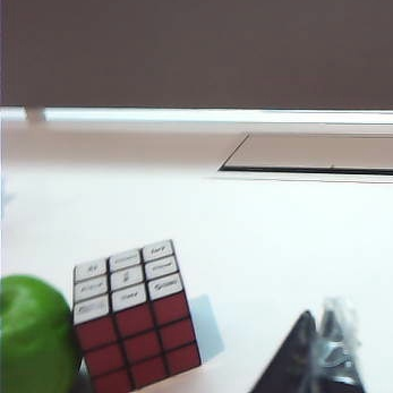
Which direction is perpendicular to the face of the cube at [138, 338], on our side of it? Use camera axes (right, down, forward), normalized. (0.16, 0.46, -0.88)
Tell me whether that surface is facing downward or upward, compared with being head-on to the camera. Downward.
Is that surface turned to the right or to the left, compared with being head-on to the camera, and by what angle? To the right by 8 deg.
